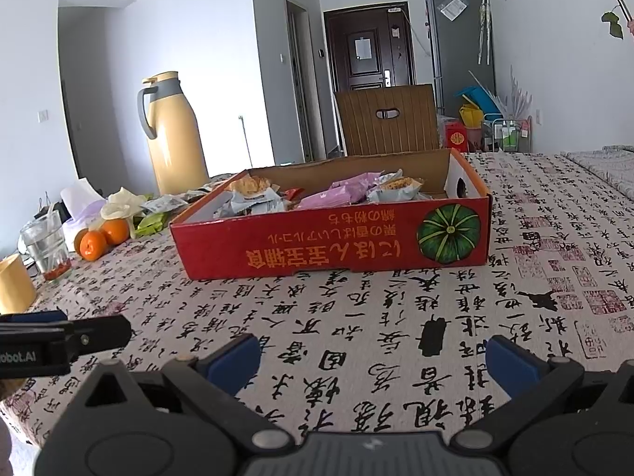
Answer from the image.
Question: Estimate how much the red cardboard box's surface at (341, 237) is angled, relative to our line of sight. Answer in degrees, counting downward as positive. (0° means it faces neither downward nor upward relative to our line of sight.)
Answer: 29

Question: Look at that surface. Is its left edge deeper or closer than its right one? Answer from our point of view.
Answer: deeper

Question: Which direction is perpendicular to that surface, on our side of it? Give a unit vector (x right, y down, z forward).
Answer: (-0.19, 0.48, -0.86)

